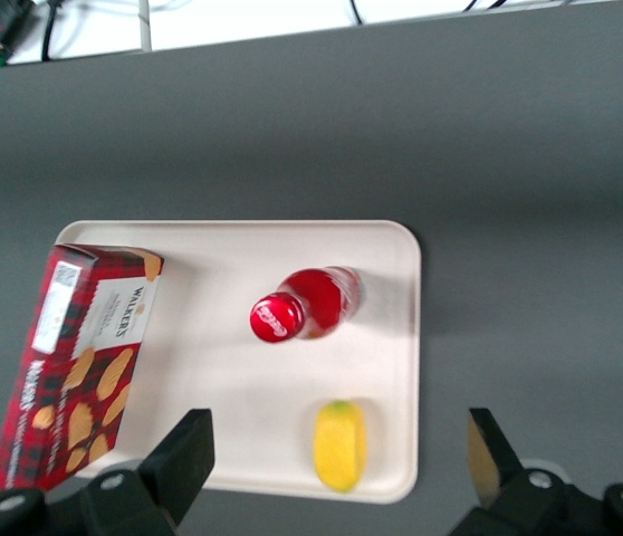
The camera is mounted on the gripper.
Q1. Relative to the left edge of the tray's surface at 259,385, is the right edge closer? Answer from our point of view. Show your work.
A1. Normal (right, down, forward): x=-0.24, y=-0.01, z=-0.97
Result: Yes

